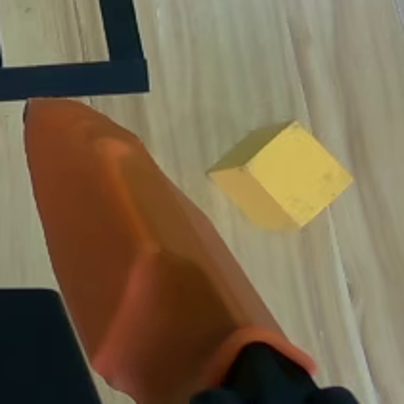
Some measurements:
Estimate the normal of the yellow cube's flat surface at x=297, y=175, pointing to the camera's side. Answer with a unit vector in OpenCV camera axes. [0.45, -0.08, -0.89]
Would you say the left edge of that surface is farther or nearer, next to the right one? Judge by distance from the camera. Nearer
